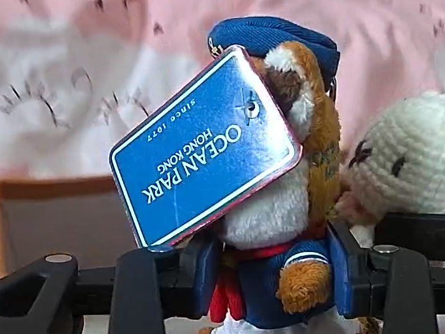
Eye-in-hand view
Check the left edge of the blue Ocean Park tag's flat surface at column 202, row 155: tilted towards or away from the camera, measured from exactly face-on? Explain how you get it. Normal (right, down, forward): (-0.49, -0.08, -0.87)
Result: Away.
